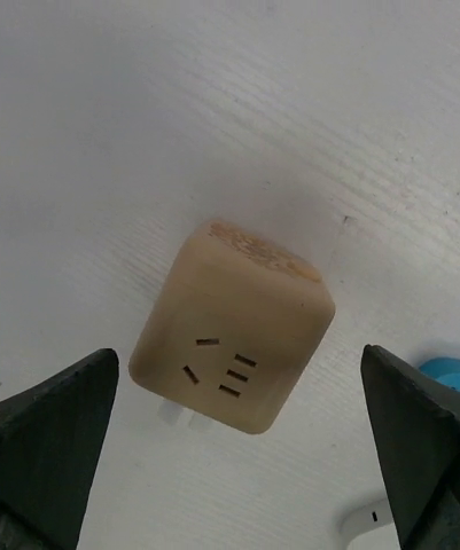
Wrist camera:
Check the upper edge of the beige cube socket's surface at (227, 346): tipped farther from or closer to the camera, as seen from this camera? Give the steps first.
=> Normal (right, down, forward): (-0.07, 0.26, -0.96)
Result: Closer.
